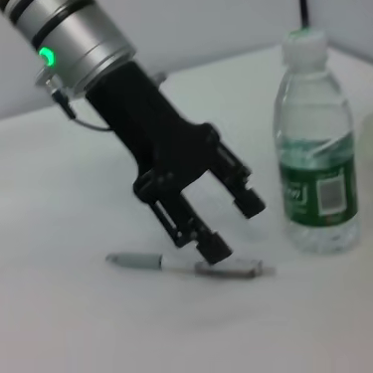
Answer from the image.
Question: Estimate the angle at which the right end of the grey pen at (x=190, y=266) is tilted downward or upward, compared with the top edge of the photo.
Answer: 5° down

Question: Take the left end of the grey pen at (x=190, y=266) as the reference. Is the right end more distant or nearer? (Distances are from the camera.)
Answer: nearer

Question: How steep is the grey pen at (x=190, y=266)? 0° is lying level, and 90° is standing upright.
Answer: 0°

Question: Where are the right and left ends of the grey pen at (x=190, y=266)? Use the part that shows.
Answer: (x=274, y=275) and (x=106, y=258)

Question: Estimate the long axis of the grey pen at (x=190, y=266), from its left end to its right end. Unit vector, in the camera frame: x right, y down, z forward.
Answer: x=0.92, y=0.04, z=-0.38

